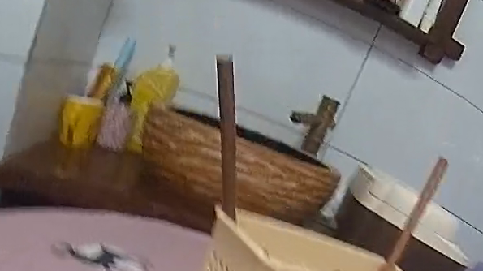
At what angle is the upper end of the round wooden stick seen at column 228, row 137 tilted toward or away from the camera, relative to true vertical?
toward by 6 degrees
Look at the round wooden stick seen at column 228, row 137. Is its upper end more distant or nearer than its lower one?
nearer
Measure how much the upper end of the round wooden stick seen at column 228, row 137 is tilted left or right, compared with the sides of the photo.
left by 2 degrees
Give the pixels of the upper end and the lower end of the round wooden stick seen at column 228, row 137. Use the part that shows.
column 224, row 55 and column 230, row 220
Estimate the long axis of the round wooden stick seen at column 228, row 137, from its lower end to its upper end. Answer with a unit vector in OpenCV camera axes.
(0.00, -0.98, -0.18)
